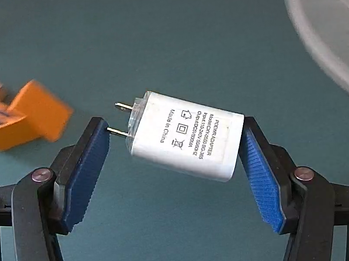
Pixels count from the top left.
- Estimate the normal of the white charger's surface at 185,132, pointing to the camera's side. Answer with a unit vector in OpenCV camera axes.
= (0.01, -0.30, -0.96)
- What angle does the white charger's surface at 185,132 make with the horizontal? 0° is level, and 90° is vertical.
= 9°
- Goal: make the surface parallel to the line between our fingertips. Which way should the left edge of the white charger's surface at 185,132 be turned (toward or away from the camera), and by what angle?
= 0°
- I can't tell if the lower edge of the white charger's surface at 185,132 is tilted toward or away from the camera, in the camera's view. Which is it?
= toward the camera
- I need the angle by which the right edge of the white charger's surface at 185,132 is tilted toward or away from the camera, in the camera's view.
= away from the camera by 3°
